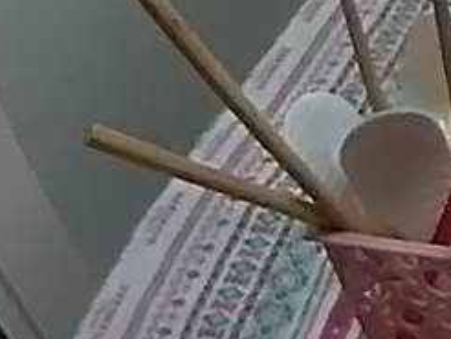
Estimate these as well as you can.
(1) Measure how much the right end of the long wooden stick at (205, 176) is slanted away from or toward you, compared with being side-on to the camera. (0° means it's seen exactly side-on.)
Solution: 26° away
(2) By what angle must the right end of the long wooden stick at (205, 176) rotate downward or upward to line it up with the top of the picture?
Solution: turn it 20° up
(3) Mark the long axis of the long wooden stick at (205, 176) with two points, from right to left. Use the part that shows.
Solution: (327, 218) and (85, 132)
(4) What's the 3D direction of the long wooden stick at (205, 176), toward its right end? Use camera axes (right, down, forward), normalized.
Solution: x=0.85, y=0.28, z=0.45
